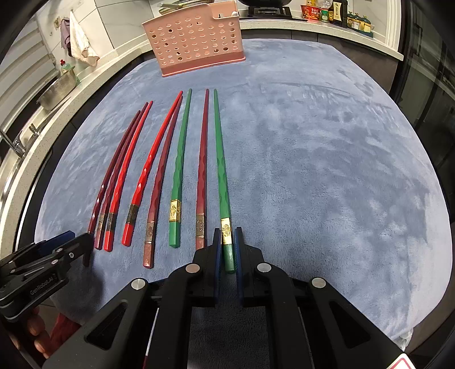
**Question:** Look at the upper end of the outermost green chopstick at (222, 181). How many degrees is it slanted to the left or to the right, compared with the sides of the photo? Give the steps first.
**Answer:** Ends: upper (215, 89); lower (231, 273)
Result: left by 5 deg

